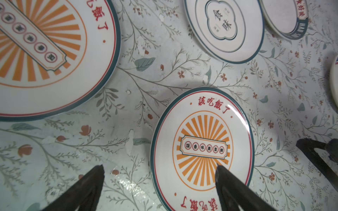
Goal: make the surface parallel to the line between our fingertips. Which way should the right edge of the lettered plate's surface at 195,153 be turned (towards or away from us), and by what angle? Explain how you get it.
Normal (right, down, forward): x=0.38, y=-0.10, z=-0.92
Line between the fingertips: x=1.00, y=0.00, z=0.07
Result: turn it towards us by 18°
